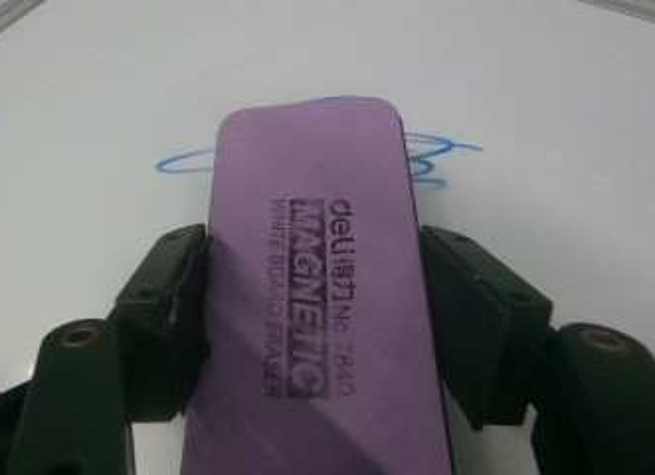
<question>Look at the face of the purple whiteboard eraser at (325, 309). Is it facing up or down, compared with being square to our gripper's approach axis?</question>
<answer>Up.</answer>
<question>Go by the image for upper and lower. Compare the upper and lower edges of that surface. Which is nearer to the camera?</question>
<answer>Lower.</answer>
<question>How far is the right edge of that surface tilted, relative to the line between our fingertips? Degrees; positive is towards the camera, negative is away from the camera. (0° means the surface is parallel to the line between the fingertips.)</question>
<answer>9</answer>
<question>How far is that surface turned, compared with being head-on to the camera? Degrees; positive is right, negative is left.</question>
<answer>-1</answer>
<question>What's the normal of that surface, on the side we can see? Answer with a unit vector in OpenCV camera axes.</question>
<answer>(-0.02, -0.42, -0.91)</answer>
